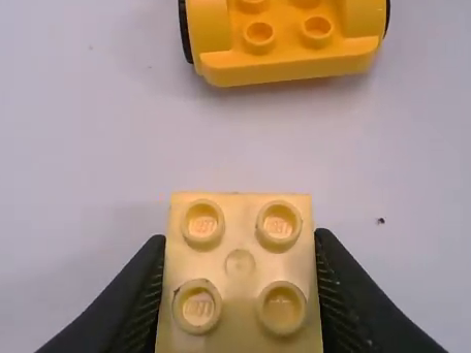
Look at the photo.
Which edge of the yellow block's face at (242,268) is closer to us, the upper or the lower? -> Lower.
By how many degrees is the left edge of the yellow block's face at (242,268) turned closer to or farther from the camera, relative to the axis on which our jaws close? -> 1° farther.
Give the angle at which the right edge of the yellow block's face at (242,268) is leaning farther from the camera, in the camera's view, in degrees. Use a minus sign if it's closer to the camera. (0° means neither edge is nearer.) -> -1
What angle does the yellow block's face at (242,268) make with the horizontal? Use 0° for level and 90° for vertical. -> 2°.
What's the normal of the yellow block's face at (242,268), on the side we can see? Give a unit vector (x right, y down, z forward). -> x=-0.03, y=-0.37, z=-0.93
